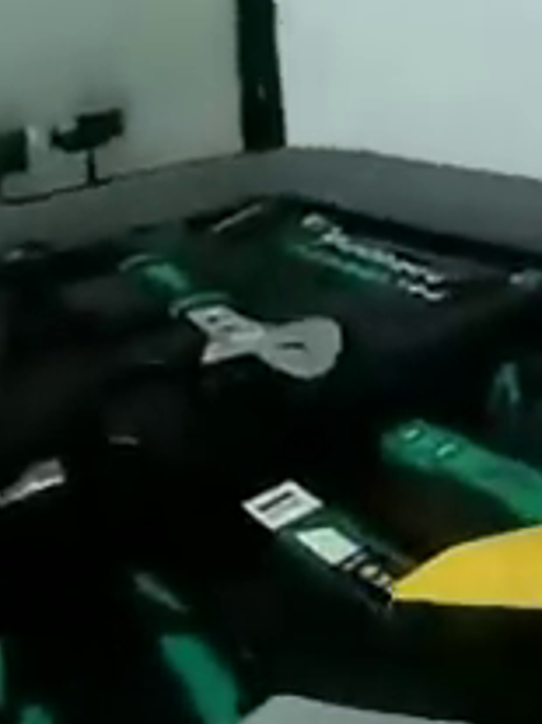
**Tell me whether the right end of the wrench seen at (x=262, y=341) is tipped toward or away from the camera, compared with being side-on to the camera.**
Toward

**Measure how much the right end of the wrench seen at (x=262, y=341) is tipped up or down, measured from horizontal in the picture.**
10° down

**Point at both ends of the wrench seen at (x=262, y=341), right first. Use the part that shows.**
(x=340, y=353) and (x=184, y=327)

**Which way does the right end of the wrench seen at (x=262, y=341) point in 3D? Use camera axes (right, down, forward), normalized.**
[0.76, 0.12, -0.64]

